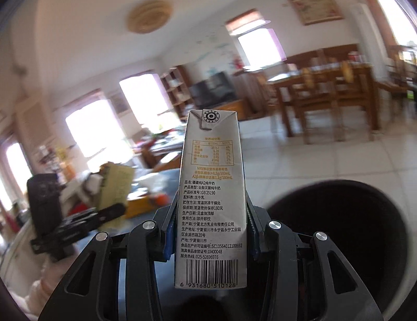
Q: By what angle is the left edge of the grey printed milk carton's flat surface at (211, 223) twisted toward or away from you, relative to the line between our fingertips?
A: 1 deg away from me
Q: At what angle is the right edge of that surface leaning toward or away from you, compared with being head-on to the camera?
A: 0 deg
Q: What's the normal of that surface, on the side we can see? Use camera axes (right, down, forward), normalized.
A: (-0.01, -0.50, -0.87)
